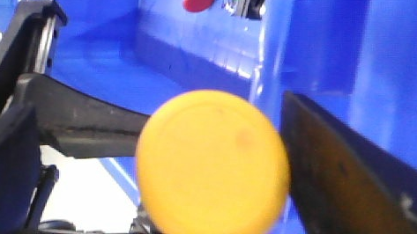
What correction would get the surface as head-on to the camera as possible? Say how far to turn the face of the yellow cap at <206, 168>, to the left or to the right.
Turn it left by 3 degrees
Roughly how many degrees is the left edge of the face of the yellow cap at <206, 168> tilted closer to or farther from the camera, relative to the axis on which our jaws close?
Farther by 3 degrees
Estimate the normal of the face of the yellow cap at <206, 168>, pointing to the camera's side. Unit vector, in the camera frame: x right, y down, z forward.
(0.05, -0.24, -0.97)
